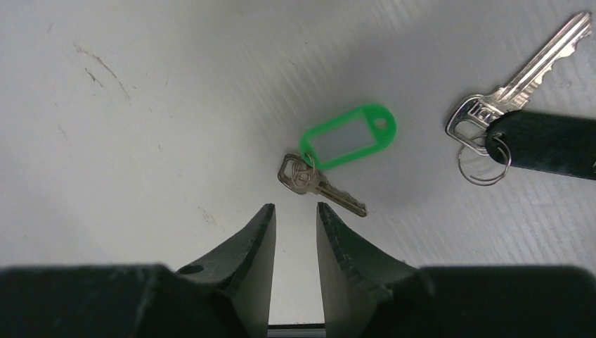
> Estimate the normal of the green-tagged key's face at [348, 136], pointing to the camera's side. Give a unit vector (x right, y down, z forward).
(-0.38, 0.48, -0.79)
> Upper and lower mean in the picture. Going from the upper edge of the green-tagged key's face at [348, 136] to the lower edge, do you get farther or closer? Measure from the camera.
farther
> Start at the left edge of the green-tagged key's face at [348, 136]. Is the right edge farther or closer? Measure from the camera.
closer
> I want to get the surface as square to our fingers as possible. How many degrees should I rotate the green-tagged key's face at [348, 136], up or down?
turn it down by 19°
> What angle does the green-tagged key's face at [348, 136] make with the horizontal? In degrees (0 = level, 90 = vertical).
1°
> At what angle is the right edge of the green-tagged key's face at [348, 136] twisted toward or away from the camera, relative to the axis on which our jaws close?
toward by 22°
